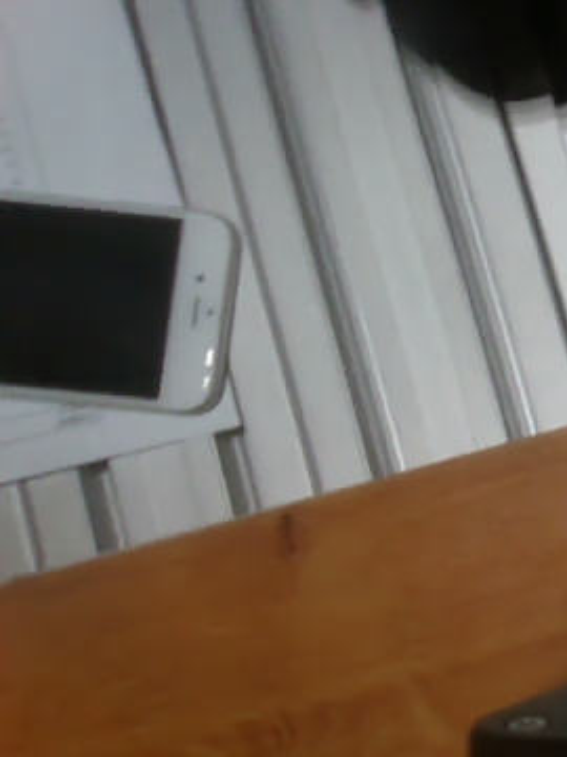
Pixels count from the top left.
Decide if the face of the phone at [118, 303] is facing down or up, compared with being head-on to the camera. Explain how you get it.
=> Normal (right, down, forward): (-0.35, -0.09, -0.93)
Result: up
